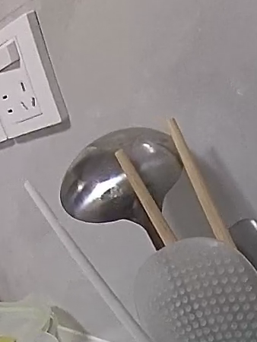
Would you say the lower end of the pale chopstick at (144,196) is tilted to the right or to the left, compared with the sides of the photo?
To the right.

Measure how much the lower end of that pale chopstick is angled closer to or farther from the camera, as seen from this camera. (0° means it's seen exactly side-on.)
Closer to the camera by 5°.

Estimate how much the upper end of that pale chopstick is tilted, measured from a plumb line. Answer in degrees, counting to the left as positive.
10

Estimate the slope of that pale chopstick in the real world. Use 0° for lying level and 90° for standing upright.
63°.

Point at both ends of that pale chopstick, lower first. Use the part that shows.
(171,243) and (118,149)

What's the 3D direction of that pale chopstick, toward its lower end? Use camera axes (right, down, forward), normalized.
[0.50, 0.85, -0.15]

